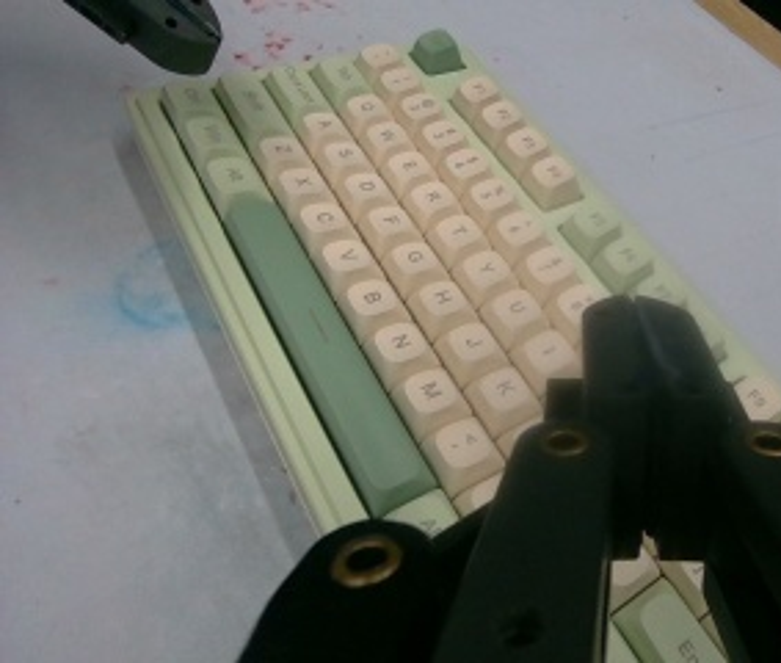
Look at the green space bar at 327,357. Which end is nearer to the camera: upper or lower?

lower

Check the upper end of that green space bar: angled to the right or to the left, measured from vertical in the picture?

left

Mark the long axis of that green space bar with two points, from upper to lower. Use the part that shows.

240,198 and 407,503

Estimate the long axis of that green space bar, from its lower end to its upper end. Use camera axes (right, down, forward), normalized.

[-0.43, -0.72, 0.54]

